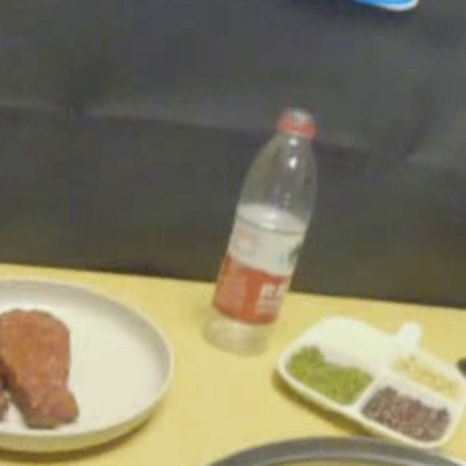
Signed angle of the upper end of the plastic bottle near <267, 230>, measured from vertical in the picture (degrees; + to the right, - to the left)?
15
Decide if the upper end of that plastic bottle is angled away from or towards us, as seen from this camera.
towards
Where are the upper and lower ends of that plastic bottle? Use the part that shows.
<298, 109> and <231, 351>
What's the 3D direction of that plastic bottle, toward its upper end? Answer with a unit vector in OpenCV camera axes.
x=0.23, y=-0.95, z=-0.19
